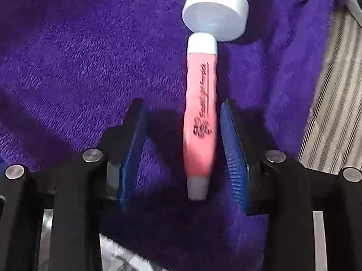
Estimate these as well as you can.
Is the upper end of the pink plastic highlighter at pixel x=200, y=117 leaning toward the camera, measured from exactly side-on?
No.
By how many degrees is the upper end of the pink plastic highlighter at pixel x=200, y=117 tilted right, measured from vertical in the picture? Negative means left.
2
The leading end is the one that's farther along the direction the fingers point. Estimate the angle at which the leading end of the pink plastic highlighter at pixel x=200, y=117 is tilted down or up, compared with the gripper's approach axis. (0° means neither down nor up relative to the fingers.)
43 degrees up.
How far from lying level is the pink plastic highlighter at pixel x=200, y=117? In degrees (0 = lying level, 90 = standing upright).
0 degrees.
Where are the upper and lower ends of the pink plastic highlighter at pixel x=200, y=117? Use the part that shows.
x=202, y=34 and x=197, y=200
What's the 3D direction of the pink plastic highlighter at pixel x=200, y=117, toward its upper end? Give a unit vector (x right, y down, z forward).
(0.06, -0.98, 0.19)
